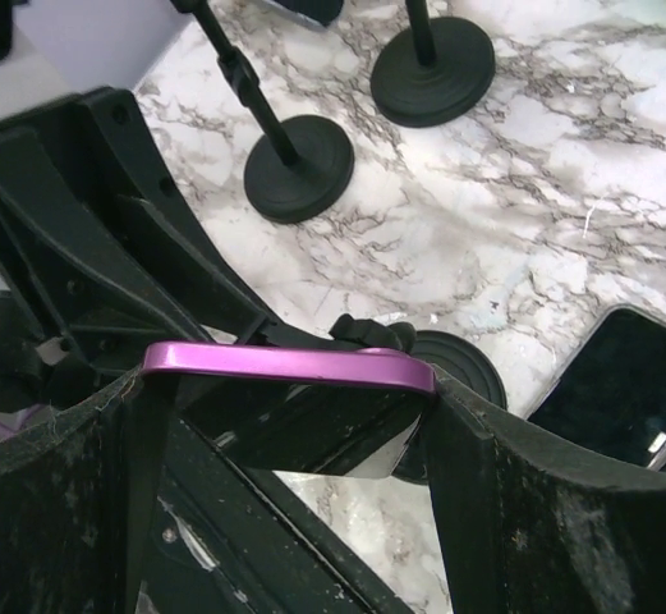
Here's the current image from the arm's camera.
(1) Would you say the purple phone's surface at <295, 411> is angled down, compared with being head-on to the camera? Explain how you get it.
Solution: Normal (right, down, forward): (-0.01, 0.81, -0.59)
Result: Yes.
